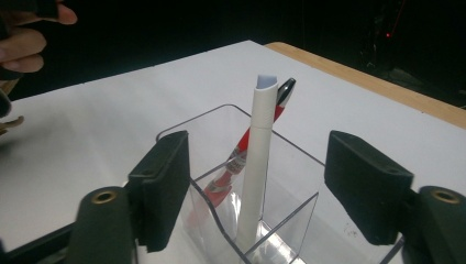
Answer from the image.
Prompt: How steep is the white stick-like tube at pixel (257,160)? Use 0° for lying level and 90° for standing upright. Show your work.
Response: Ends: upper (267,75); lower (245,251)
Axis, lower to upper (right, down, forward): x=0.08, y=-0.96, z=-0.28
Up: x=-0.02, y=-0.79, z=-0.62
Result: 68 degrees

